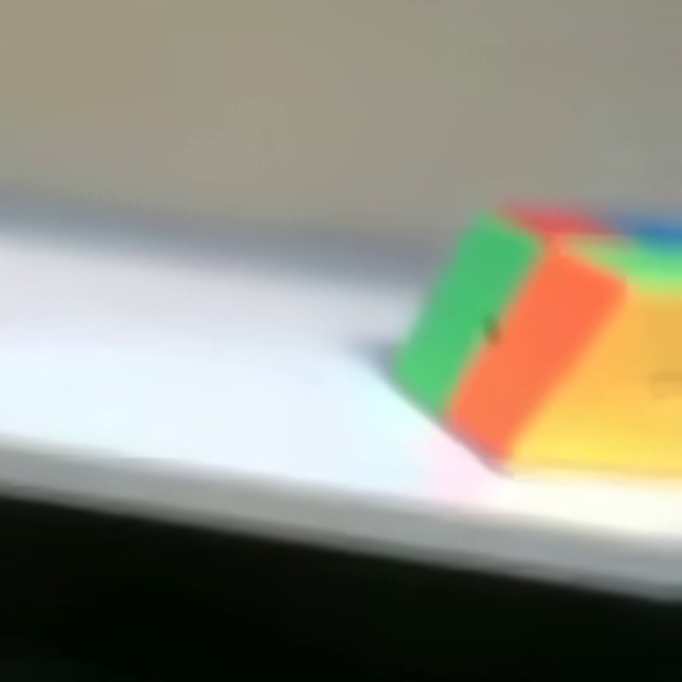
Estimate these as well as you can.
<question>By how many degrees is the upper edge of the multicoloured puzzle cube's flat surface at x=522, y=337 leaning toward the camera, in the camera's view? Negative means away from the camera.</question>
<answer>-11</answer>
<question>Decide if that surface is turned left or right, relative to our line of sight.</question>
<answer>left</answer>
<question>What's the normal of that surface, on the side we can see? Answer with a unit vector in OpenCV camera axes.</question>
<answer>(-0.78, -0.12, -0.61)</answer>
